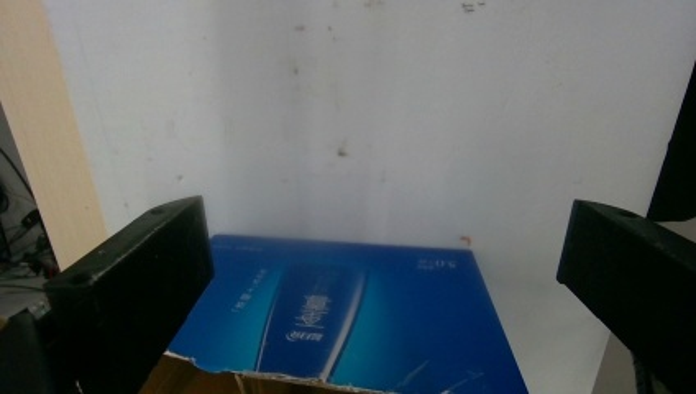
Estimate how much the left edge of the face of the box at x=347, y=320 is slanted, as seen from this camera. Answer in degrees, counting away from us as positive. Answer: -2
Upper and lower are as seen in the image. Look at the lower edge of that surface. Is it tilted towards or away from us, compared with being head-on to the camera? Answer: towards
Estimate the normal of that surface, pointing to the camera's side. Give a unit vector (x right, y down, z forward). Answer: (0.02, -0.94, -0.35)
